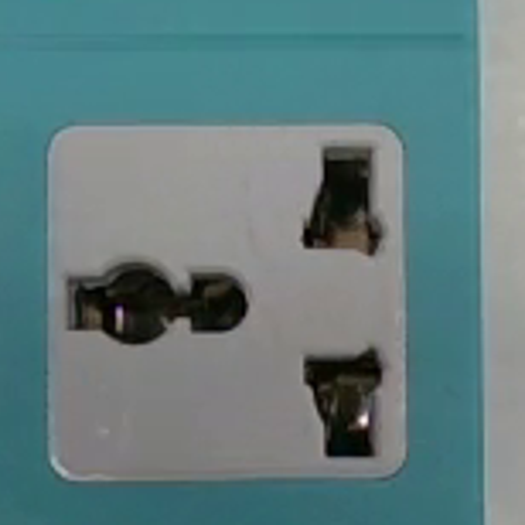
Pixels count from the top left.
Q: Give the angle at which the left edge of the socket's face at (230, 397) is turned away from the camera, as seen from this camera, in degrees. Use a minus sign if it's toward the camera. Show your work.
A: Normal (right, down, forward): (0.05, -0.10, -0.99)
Result: -1
